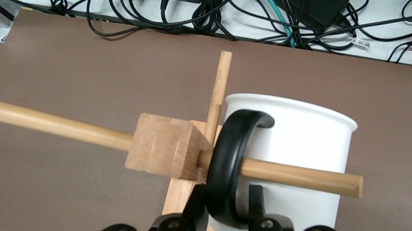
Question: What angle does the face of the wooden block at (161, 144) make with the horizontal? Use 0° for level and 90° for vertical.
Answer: 5°

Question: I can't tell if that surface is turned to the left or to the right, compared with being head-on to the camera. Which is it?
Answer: Left

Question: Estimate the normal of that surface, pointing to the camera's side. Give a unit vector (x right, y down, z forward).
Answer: (-0.13, -0.18, -0.98)

